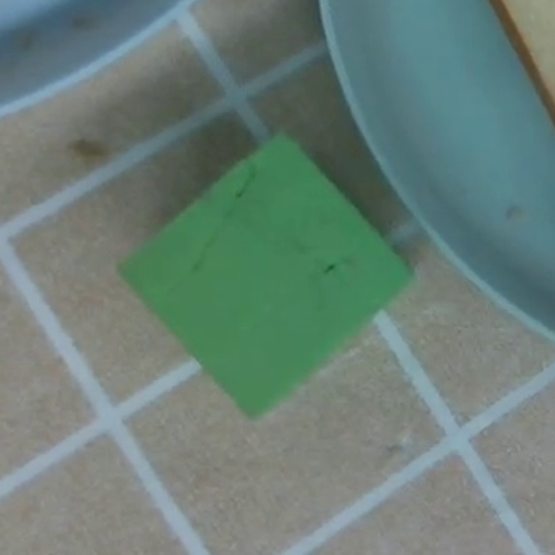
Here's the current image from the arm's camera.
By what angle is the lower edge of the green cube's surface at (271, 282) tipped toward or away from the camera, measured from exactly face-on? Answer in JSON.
{"direction": "none", "degrees": 0}
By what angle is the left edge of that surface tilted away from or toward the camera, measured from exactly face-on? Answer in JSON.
{"direction": "away", "degrees": 3}
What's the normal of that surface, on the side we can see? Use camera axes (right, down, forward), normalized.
(-0.06, -0.01, -1.00)
